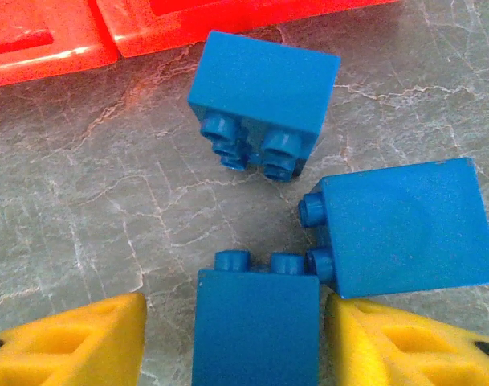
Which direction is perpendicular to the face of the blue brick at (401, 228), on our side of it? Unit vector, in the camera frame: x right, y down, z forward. (-0.10, -0.16, -0.98)
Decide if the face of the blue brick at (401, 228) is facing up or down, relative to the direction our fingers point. Up.
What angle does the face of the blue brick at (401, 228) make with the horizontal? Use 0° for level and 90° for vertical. 2 deg.
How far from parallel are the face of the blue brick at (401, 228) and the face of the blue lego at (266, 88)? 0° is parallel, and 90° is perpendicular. 1 deg.
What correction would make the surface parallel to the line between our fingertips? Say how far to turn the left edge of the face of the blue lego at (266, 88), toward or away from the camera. Turn it 7 deg toward the camera.
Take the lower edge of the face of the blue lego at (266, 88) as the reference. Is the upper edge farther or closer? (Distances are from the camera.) Farther.
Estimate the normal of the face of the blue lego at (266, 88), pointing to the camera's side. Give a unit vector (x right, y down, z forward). (-0.09, -0.16, -0.98)
